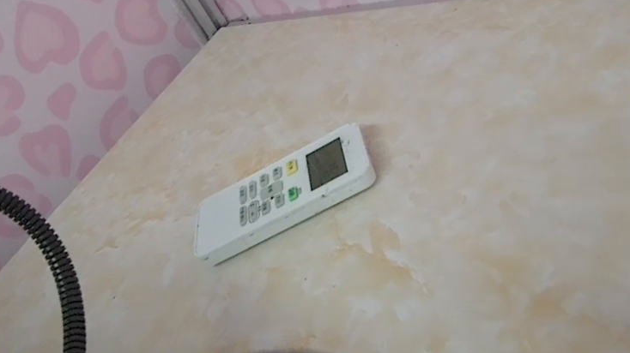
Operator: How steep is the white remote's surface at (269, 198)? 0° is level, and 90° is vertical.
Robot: 2°.
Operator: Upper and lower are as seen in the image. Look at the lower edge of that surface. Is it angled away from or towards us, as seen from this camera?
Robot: Towards.
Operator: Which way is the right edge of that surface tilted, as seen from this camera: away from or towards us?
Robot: Towards.
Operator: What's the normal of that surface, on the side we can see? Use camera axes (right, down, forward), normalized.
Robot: x=-0.45, y=-0.65, z=-0.61
